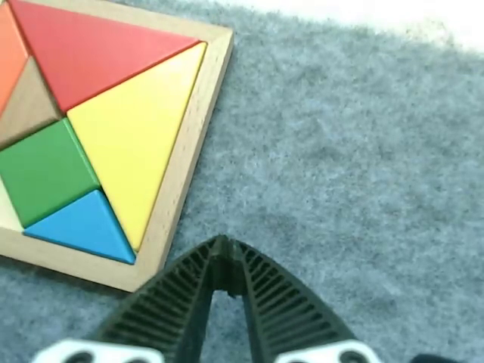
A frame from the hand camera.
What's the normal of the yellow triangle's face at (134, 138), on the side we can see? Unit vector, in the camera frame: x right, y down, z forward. x=-0.01, y=-0.21, z=-0.98
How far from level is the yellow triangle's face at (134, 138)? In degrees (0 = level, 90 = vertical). 1 degree
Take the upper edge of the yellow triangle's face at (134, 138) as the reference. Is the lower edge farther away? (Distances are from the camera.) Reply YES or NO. NO
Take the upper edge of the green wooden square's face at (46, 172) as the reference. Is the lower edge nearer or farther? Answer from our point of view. nearer
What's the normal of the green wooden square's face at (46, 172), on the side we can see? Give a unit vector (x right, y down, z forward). x=-0.03, y=-0.21, z=-0.98
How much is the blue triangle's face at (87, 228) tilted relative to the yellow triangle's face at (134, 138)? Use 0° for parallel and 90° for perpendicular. 2 degrees
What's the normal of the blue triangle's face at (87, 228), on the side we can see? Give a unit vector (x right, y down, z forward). x=-0.03, y=-0.18, z=-0.98
